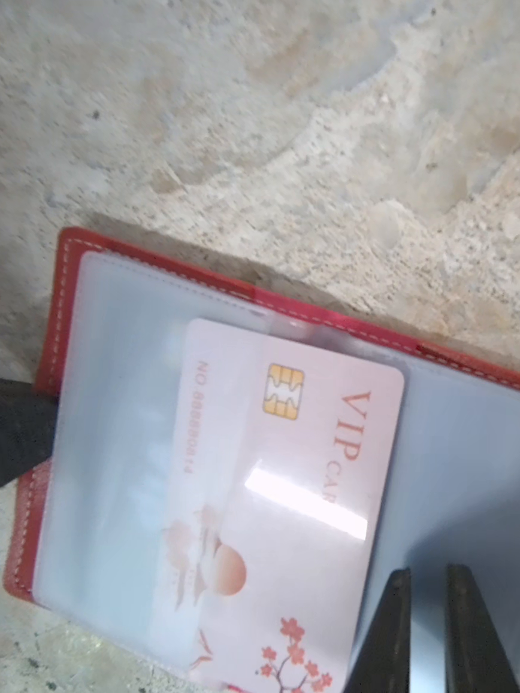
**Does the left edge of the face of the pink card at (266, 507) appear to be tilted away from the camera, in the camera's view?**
yes

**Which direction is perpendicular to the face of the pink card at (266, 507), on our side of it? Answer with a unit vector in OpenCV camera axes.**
x=-0.54, y=0.05, z=-0.84

